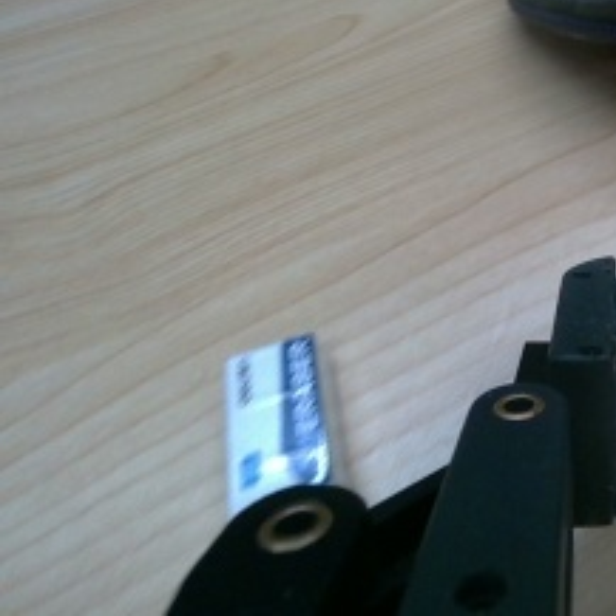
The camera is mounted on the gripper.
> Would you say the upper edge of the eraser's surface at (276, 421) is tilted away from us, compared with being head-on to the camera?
Yes.
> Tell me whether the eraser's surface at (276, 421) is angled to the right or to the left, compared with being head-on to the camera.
To the left.
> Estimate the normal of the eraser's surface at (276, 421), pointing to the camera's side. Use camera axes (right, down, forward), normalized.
[-0.37, -0.52, -0.77]
